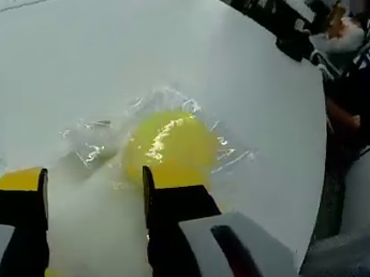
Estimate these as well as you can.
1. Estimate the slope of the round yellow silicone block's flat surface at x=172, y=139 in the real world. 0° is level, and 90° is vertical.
3 degrees
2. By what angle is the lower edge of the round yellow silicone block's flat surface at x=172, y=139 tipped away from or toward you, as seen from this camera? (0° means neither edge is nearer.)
32 degrees toward me
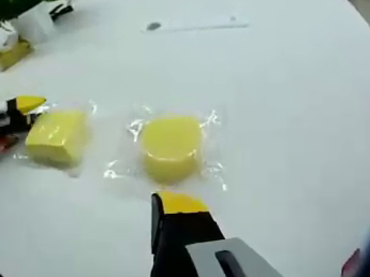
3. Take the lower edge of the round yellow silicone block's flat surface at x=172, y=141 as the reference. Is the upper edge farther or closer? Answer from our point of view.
farther
